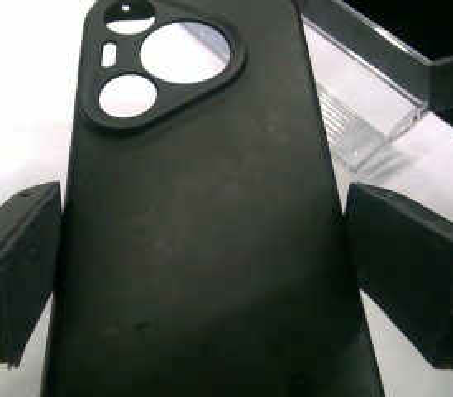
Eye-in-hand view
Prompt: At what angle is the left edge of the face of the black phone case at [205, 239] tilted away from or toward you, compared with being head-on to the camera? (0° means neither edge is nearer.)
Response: Toward me by 3 degrees.

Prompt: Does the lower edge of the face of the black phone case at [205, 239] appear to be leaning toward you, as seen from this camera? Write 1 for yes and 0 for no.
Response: 1

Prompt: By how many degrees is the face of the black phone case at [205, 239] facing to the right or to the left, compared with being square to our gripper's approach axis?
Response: To the left by 4 degrees.

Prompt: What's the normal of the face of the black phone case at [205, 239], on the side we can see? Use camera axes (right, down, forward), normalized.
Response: [0.10, -0.37, -0.92]

